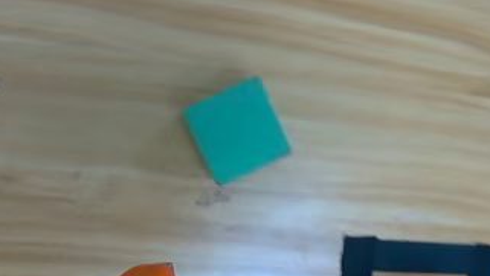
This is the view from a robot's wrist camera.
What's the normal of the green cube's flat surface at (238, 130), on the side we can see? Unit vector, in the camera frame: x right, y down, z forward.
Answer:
[0.11, -0.02, -0.99]
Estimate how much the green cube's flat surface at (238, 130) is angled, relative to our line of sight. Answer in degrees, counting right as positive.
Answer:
6
